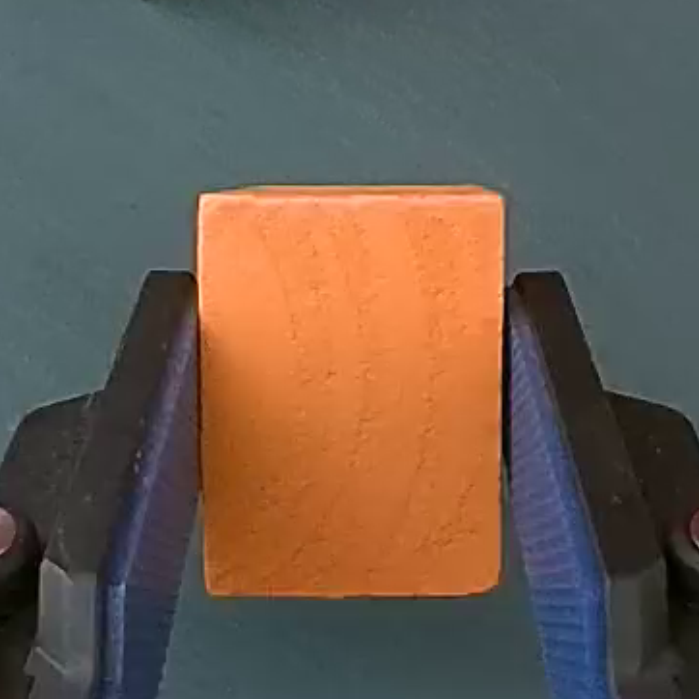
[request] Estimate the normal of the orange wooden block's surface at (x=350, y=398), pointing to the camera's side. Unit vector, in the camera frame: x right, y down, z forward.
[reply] (-0.05, 0.23, -0.97)
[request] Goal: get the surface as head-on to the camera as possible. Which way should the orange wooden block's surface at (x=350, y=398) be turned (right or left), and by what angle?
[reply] Turn it right by 3 degrees.
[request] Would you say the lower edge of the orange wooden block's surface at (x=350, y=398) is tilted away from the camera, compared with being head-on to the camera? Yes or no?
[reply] Yes.
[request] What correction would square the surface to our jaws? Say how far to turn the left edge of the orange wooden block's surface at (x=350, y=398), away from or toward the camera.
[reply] Turn it toward the camera by 3 degrees.
